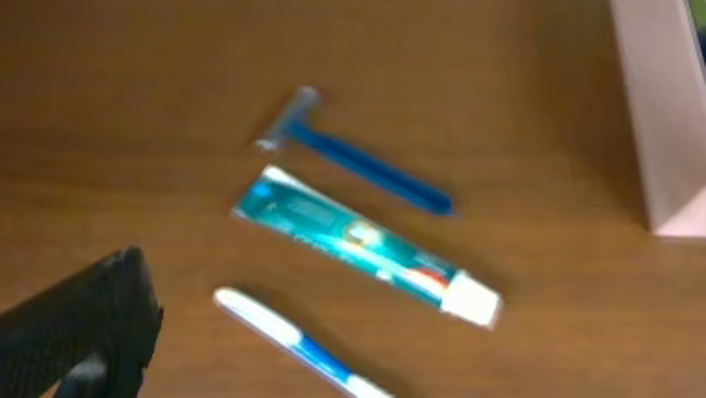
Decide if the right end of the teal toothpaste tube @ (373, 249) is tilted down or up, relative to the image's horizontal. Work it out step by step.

Ends: right (497, 315); left (250, 183)
Result: Down

